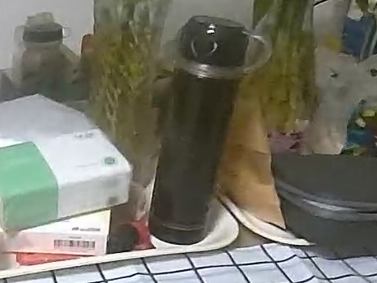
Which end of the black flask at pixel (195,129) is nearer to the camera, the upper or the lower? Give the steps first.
Ends: upper (218,17); lower (172,242)
Axis, lower to upper (right, down, forward): [0.18, -0.92, -0.35]
Result: upper
